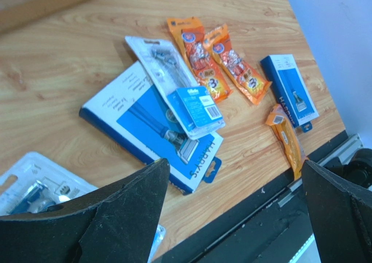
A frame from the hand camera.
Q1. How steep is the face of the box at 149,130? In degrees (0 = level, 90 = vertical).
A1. 2 degrees

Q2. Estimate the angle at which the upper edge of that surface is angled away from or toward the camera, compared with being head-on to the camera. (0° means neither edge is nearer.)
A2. away from the camera by 20 degrees

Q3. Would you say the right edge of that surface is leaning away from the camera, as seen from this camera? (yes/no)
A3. yes

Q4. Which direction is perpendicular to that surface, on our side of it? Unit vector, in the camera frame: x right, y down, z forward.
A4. x=0.47, y=-0.31, z=-0.83

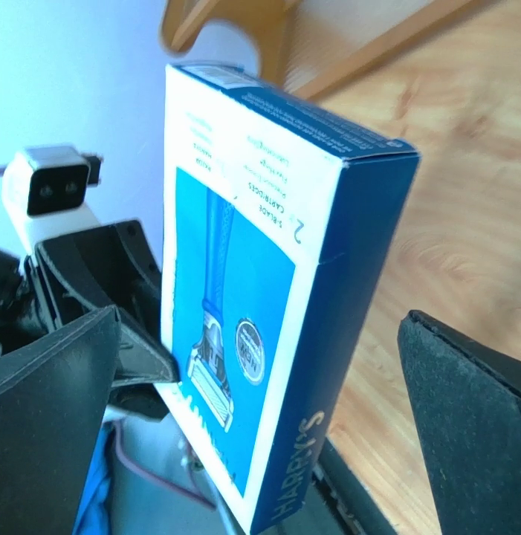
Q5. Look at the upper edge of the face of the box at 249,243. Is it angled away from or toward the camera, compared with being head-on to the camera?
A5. toward the camera

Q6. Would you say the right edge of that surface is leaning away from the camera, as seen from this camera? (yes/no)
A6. no

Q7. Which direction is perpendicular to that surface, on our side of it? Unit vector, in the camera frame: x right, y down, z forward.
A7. x=-0.82, y=0.25, z=-0.51

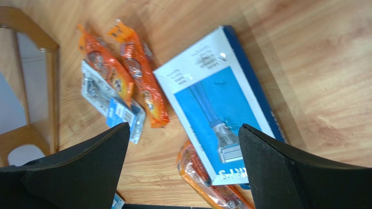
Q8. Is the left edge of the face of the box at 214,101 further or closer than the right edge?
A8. further

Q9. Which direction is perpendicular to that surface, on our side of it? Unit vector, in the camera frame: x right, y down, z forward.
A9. x=-0.50, y=0.36, z=-0.79

